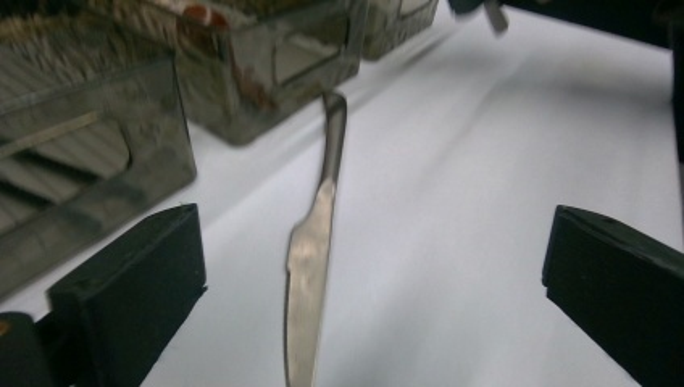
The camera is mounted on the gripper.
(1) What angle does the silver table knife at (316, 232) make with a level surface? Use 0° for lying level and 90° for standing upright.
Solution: 1°.
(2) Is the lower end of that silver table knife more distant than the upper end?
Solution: No.
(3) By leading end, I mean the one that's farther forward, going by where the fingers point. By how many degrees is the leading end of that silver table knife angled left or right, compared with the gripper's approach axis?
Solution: 7° right.
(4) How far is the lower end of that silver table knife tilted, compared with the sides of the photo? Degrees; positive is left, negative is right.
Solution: 11
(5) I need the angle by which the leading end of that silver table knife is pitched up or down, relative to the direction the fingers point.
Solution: 30° up.
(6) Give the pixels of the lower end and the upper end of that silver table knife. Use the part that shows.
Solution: (286, 386) and (343, 92)
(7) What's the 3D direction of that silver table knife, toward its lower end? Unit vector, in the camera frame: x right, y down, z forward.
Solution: x=-0.11, y=0.73, z=-0.67
